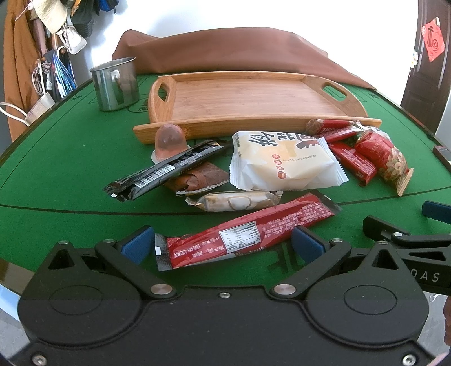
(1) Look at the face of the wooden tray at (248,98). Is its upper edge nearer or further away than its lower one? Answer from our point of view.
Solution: Further away.
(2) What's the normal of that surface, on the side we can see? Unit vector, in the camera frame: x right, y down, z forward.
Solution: (0.01, -0.72, -0.69)
